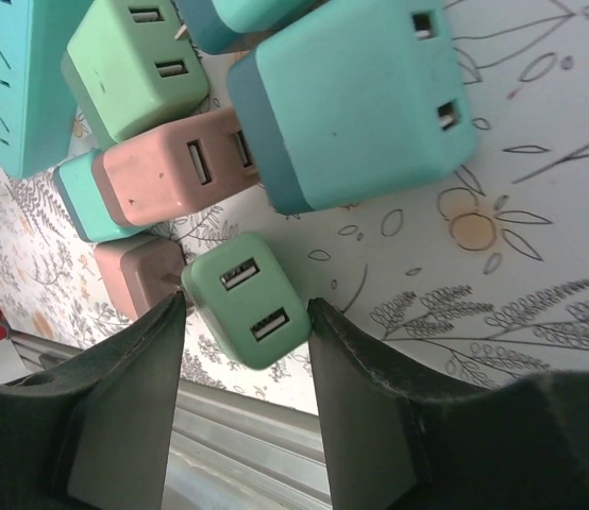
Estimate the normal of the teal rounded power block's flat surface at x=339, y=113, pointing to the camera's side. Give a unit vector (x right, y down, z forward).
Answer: [-0.55, 0.41, -0.73]
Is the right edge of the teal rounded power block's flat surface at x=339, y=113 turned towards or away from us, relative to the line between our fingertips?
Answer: towards us
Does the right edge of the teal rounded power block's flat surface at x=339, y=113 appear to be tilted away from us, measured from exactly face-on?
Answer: no
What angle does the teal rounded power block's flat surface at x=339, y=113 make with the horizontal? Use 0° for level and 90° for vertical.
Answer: 4 degrees
